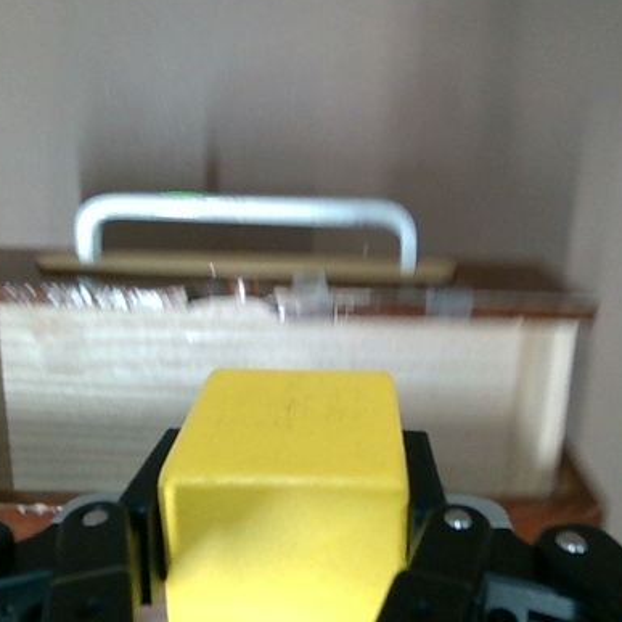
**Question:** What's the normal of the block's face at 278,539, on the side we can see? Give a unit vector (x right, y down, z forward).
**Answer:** [-0.04, 0.35, -0.94]

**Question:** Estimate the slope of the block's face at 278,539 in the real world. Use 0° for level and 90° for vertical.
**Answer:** 0 degrees

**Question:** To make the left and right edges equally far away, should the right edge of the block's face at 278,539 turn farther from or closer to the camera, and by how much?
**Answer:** turn it farther from the camera by 6 degrees

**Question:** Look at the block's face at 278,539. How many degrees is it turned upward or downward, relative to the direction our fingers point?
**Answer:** downward by 7 degrees

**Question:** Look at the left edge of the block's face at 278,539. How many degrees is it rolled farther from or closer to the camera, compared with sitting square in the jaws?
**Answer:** 0 degrees

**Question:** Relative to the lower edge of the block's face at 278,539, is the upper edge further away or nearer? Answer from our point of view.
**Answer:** nearer

